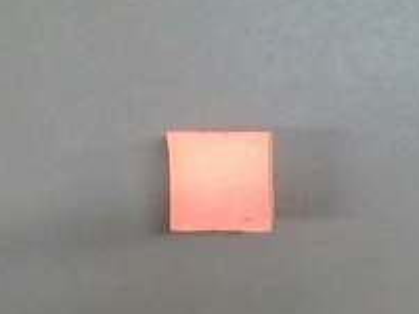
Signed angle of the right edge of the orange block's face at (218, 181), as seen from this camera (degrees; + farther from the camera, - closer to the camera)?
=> -5
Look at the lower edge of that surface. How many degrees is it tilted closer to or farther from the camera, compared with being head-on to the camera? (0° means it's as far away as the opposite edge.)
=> 2° farther from the camera
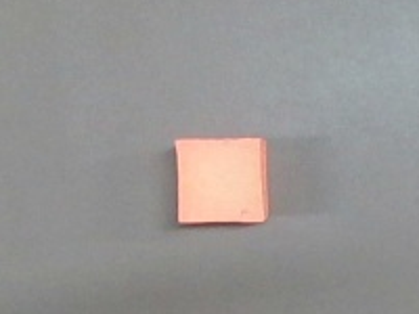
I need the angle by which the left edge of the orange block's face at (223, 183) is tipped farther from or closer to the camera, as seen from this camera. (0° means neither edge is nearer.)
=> 5° farther from the camera
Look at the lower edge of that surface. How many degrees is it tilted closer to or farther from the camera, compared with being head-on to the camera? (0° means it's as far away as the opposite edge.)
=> 0°
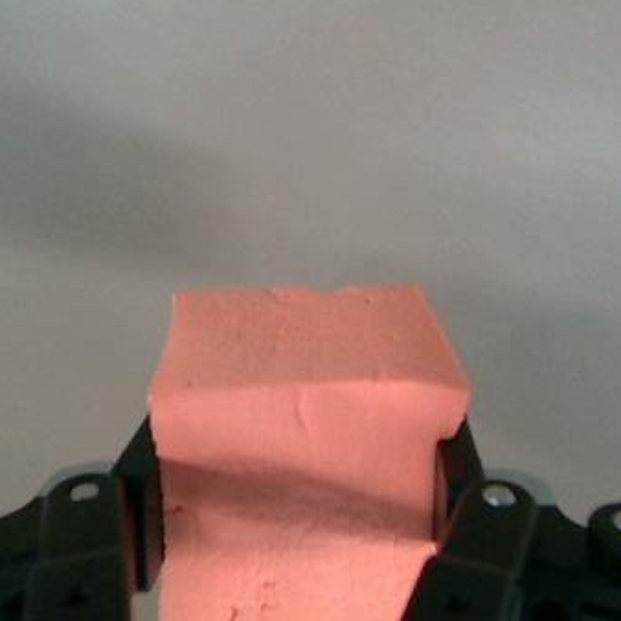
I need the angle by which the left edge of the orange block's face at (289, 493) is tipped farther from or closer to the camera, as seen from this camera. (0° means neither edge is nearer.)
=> 2° closer to the camera
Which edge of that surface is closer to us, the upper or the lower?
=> the upper edge
